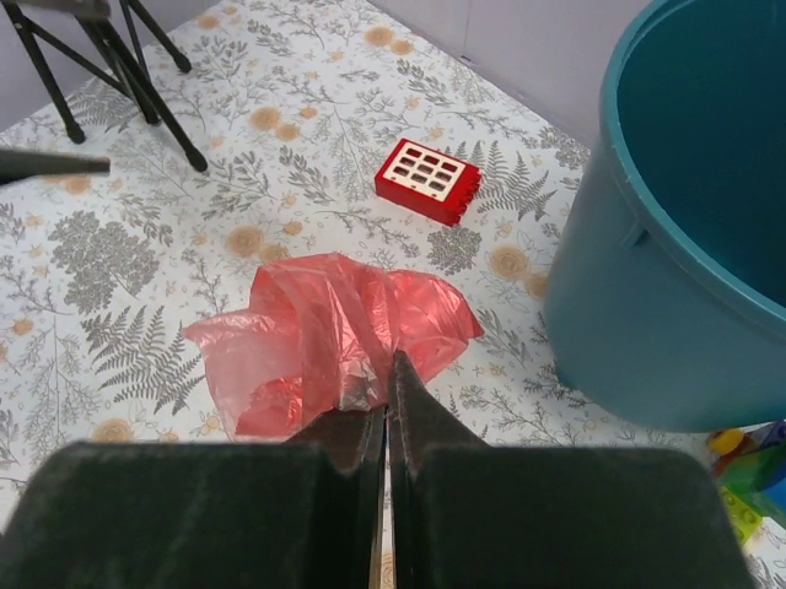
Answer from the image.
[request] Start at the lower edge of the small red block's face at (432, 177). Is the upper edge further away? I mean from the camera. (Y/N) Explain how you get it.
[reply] Normal (right, down, forward): (-0.06, -0.41, -0.91)
Result: Y
